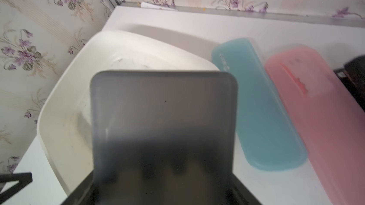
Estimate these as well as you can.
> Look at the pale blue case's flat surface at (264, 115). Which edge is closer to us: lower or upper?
lower
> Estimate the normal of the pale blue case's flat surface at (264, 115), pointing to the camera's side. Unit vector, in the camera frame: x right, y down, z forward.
[-0.21, -0.31, -0.93]
